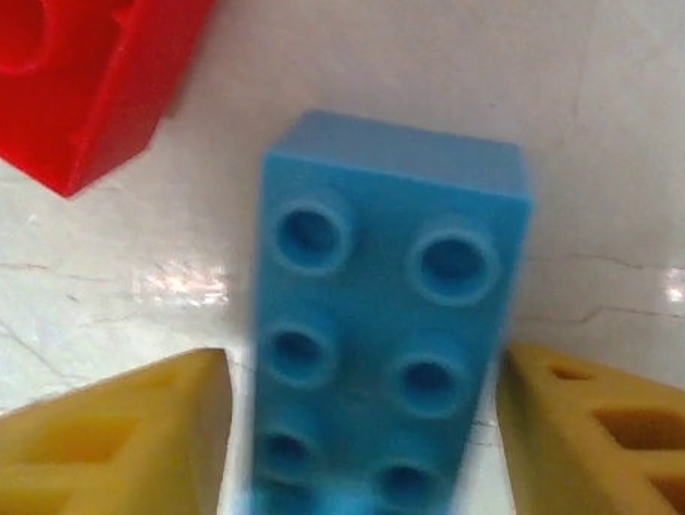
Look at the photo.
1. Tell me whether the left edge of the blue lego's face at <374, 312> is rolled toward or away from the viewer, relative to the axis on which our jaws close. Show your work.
Normal (right, down, forward): [-0.19, 0.49, -0.85]
Line between the fingertips: [1.00, -0.01, -0.03]
Result: Away from the viewer
